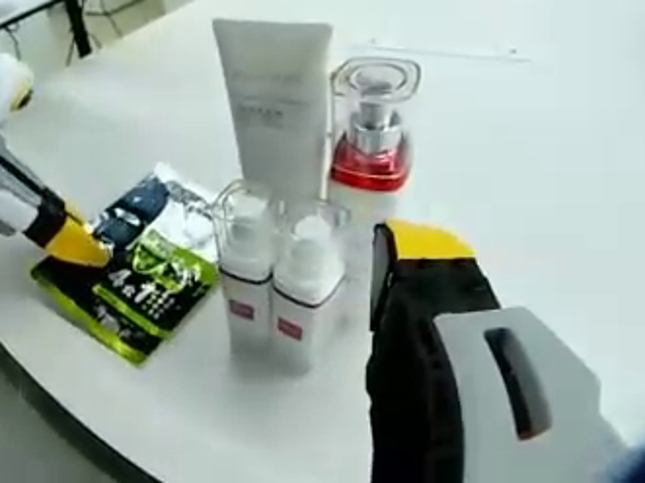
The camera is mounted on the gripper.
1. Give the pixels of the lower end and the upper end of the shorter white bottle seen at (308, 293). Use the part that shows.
(293, 371) and (317, 215)
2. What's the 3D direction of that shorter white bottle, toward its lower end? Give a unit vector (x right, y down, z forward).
(-0.05, 0.72, 0.69)
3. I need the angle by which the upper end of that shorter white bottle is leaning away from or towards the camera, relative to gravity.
5° away from the camera
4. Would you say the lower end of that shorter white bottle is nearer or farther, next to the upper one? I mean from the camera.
Farther
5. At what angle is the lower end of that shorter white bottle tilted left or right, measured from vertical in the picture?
9° left
